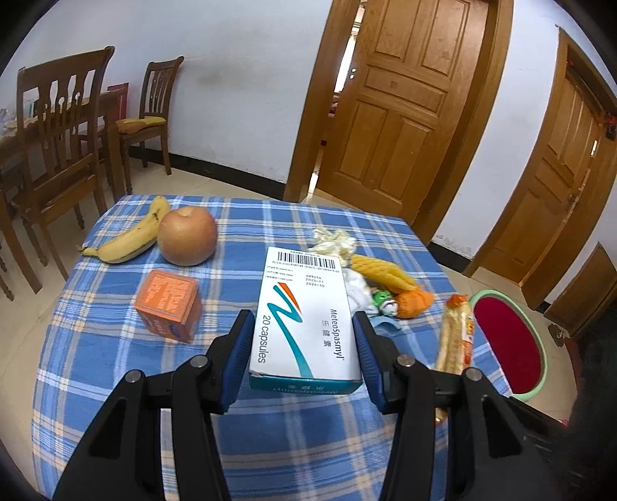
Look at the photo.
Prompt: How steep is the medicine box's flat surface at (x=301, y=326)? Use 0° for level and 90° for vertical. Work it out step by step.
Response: Normal (right, down, forward): [0.20, -0.77, -0.60]
Up: [0.23, -0.76, -0.61]
Result: 2°.

